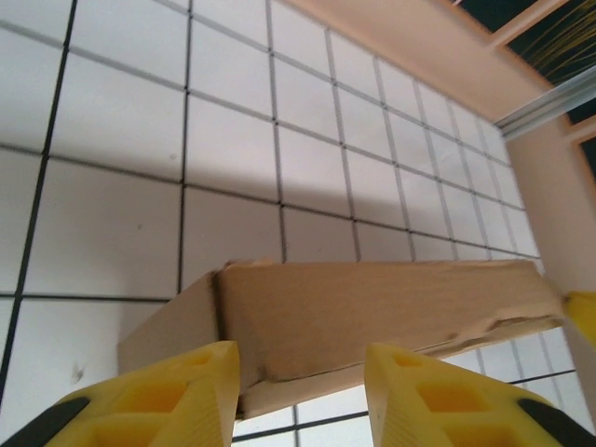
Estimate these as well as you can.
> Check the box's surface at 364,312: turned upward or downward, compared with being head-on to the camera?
upward
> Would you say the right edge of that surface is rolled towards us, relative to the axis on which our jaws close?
no
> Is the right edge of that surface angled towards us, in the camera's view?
no
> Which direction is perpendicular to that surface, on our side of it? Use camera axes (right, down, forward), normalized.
x=0.51, y=-0.58, z=-0.63
